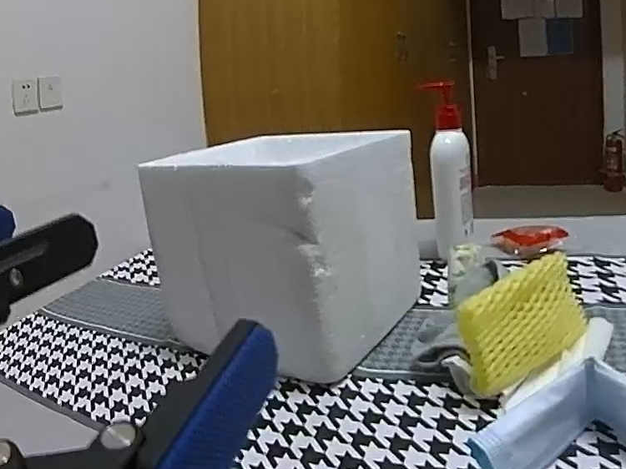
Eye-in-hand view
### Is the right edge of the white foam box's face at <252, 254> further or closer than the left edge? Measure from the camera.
Closer

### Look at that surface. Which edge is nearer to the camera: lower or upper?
Upper

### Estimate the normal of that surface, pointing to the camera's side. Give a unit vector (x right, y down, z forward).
x=-0.54, y=0.30, z=-0.79

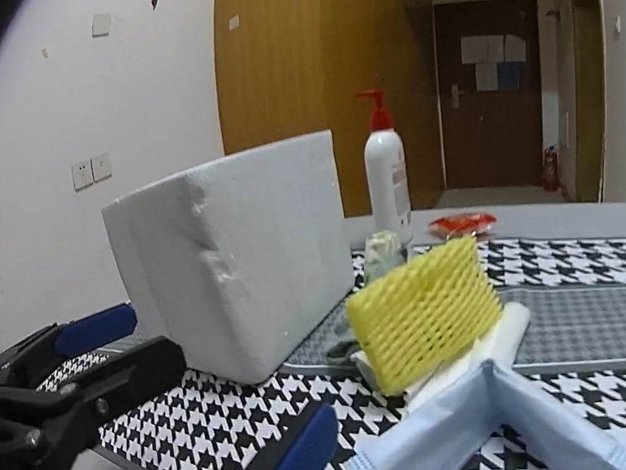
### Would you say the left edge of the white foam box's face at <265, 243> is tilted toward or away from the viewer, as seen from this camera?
Toward

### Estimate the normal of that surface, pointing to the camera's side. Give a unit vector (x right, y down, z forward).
x=0.79, y=-0.03, z=-0.61

